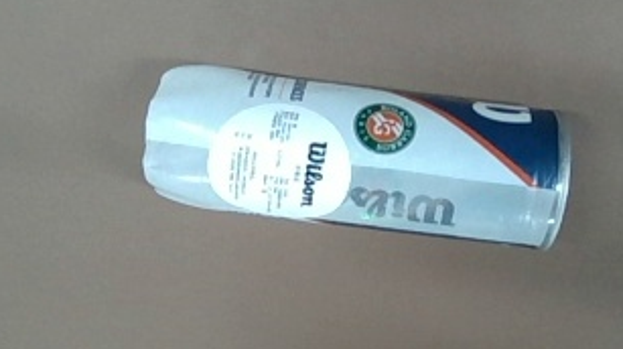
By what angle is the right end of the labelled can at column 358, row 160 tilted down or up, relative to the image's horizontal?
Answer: 9 deg down.
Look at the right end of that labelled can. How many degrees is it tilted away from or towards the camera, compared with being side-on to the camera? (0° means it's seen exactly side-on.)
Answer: 0 deg.
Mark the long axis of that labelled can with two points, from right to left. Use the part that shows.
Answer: column 567, row 193 and column 146, row 126
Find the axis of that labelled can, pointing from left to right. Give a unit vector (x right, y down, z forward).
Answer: x=0.99, y=0.16, z=-0.06
